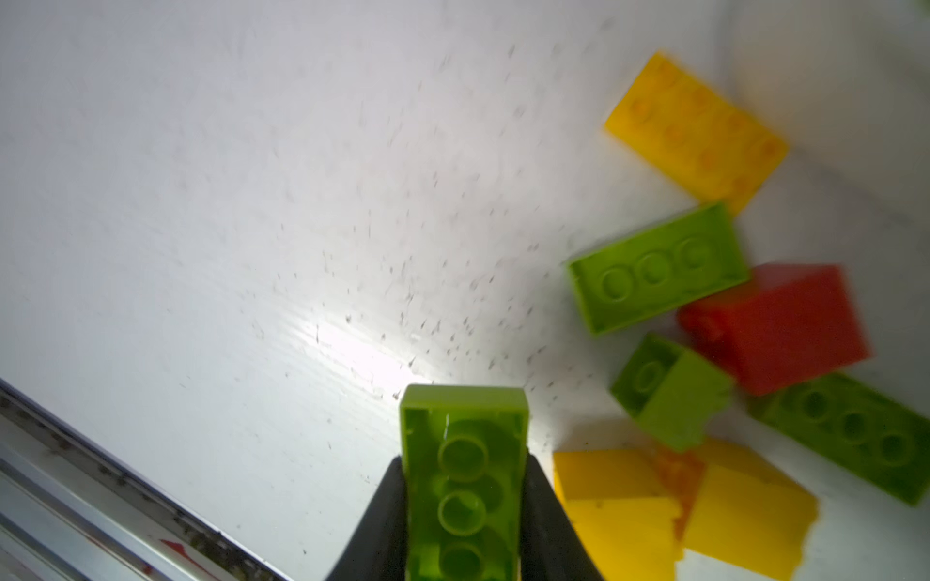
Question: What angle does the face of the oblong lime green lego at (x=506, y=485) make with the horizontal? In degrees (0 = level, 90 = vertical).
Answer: 5°

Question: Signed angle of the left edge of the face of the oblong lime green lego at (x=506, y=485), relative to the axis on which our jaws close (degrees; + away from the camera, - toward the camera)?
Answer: 2

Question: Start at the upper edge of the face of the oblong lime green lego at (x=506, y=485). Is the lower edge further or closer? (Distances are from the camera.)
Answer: further

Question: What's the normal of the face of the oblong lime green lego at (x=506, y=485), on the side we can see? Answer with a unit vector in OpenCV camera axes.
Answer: (-0.02, 0.07, -1.00)

